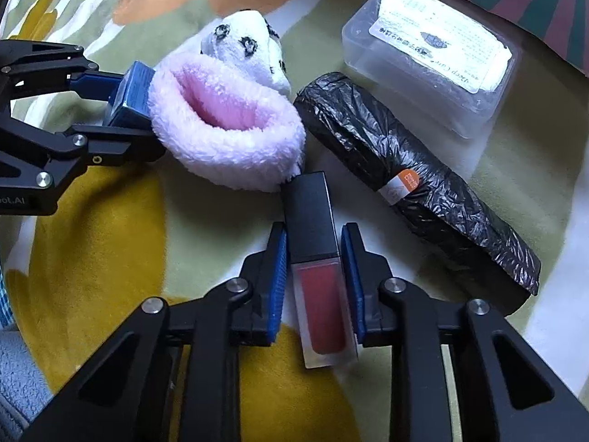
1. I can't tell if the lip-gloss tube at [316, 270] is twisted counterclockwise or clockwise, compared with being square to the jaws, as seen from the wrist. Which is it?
CCW
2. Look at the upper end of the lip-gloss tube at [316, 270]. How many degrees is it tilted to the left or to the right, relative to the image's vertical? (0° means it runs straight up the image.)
9 degrees left
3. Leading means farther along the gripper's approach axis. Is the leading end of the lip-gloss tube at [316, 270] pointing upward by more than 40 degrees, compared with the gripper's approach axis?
Yes
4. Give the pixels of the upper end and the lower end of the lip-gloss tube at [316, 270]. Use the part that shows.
[301, 174] and [332, 365]
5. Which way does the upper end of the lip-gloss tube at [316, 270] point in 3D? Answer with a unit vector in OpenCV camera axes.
x=-0.13, y=-0.97, z=0.20
